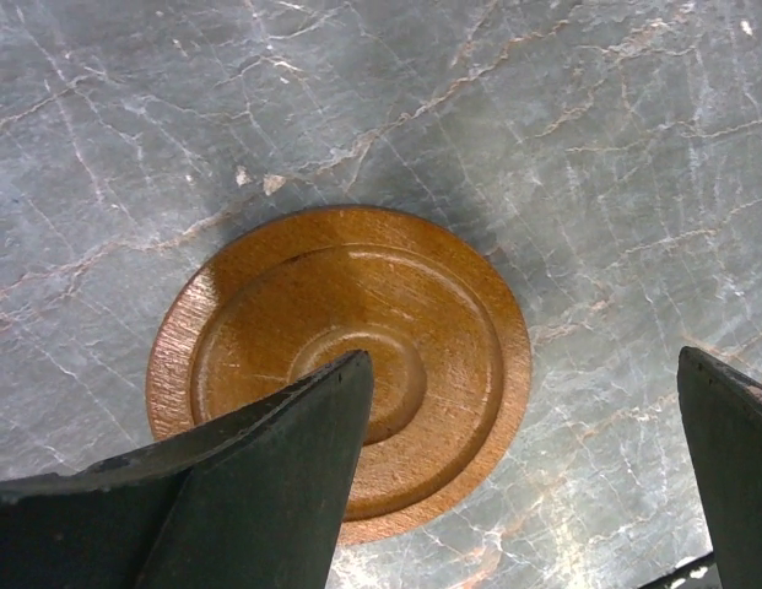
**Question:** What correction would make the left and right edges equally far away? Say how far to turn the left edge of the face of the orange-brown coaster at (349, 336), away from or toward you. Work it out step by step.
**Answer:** Normal (right, down, forward): x=0.09, y=0.24, z=-0.97
Result: turn it 3° away from me

